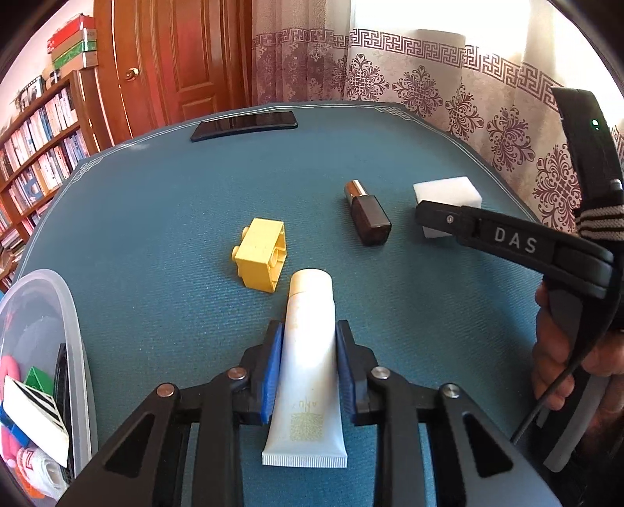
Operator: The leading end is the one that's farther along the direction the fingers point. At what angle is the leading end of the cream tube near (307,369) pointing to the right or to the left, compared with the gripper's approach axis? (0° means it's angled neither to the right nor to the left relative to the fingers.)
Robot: right by 4 degrees
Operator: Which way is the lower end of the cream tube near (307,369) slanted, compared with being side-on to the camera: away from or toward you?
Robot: toward
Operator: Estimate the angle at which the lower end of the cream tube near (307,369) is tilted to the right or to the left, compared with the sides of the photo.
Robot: left by 3 degrees
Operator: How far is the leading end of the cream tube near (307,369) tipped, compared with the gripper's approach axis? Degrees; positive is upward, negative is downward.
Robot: 34
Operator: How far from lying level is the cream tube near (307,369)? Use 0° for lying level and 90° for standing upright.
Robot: 4 degrees
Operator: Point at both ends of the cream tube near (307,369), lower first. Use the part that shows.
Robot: (301,468) and (313,269)
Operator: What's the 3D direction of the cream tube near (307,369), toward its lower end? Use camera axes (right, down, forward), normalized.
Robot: [-0.04, 0.72, -0.69]
